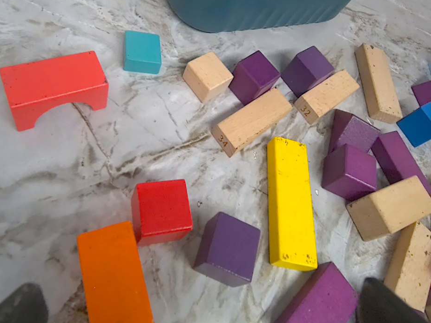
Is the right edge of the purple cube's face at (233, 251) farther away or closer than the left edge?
Farther away

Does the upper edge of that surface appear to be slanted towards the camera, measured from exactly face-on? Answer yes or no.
No

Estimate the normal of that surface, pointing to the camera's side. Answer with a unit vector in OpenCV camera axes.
[0.38, -0.35, -0.86]

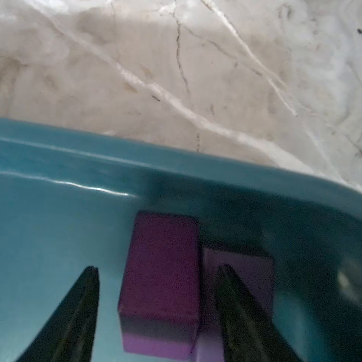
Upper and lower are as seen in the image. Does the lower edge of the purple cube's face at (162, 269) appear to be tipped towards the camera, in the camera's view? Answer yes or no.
Yes

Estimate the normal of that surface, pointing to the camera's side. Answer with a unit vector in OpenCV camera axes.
[0.07, -0.68, -0.73]

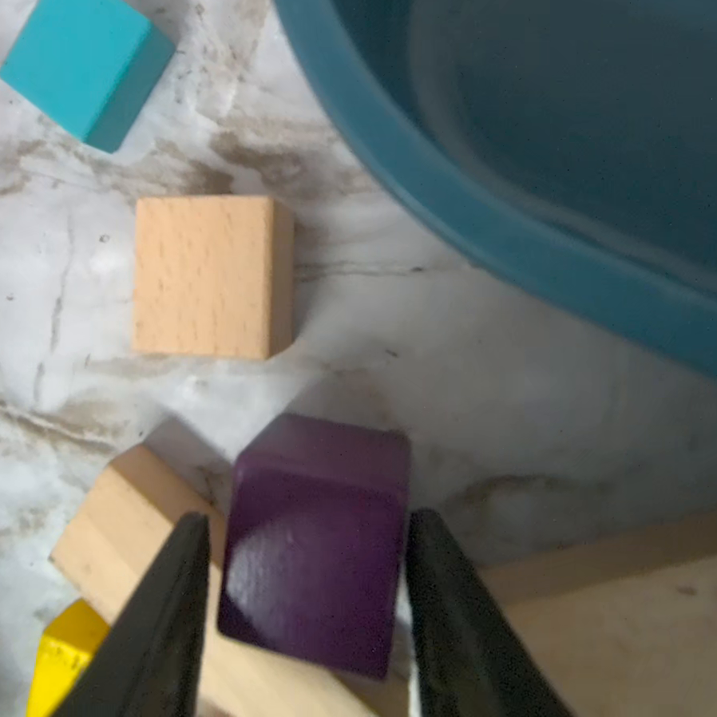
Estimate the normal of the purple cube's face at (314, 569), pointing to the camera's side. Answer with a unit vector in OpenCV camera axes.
[-0.05, 0.06, -1.00]

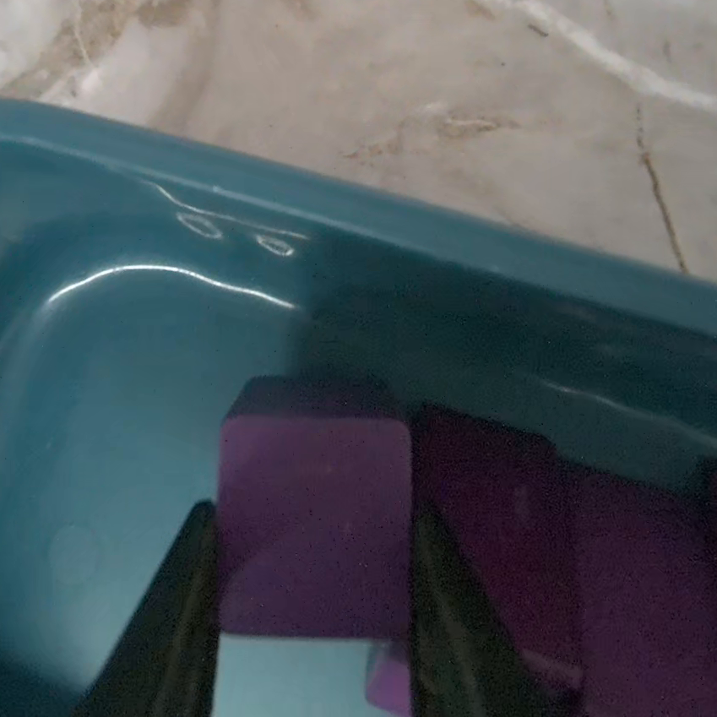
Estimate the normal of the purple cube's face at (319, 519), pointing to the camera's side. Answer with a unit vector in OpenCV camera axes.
[0.06, 0.01, -1.00]

